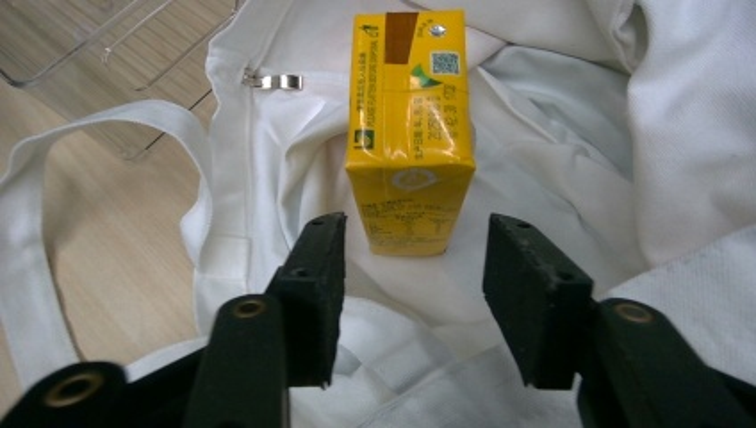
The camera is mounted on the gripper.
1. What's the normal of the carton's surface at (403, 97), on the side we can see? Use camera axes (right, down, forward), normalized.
[-0.06, -0.33, -0.94]
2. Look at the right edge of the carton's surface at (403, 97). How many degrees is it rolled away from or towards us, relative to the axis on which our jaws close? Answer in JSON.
{"direction": "towards", "degrees": 4}
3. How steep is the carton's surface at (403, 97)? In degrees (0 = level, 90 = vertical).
2°
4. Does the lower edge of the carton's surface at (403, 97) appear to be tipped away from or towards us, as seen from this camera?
towards
